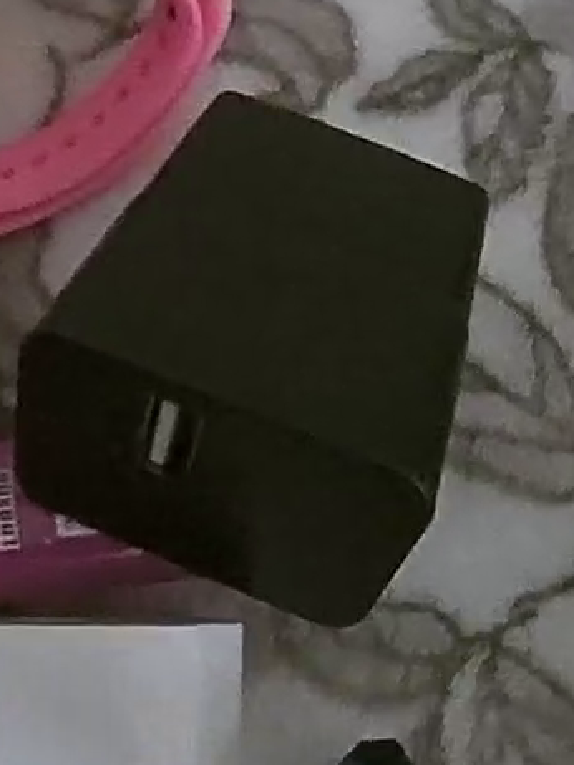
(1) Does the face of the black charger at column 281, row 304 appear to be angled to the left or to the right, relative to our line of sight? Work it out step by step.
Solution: Normal (right, down, forward): [0.22, -0.64, -0.73]
Result: right
